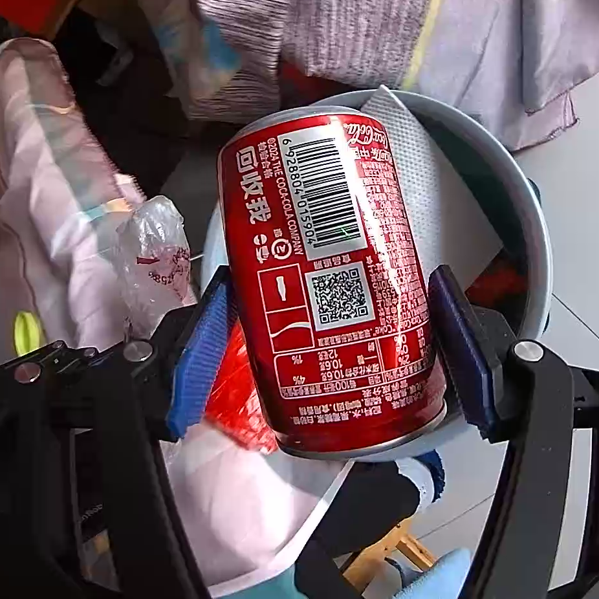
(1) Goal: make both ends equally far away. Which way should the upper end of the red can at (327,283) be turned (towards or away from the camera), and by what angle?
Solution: turn it 2 deg towards the camera
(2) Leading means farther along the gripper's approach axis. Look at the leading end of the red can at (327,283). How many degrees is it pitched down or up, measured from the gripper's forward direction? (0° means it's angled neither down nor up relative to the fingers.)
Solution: 58 deg up
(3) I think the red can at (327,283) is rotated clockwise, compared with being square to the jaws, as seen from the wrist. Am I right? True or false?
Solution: false
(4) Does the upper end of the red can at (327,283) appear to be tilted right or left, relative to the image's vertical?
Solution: left
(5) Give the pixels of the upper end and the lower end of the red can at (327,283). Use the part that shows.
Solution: (294,109) and (362,455)
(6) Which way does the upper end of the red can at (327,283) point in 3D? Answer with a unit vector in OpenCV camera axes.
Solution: [-0.18, -0.98, 0.00]
